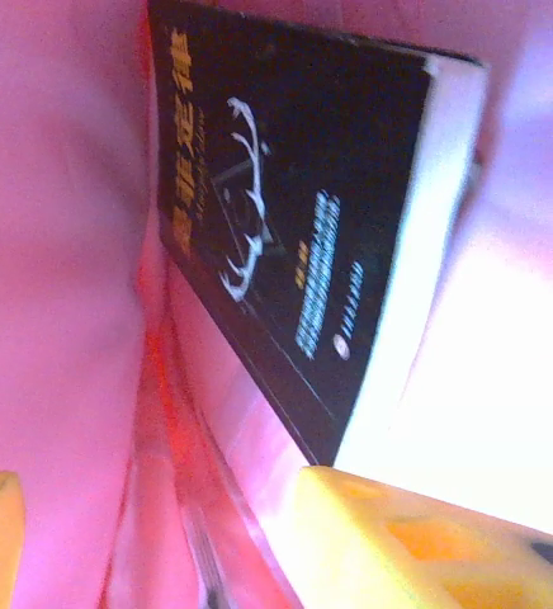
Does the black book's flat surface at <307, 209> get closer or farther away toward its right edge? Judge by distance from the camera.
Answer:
Closer
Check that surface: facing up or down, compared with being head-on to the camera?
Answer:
Down
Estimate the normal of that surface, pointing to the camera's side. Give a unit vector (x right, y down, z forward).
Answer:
x=-0.84, y=0.26, z=-0.48
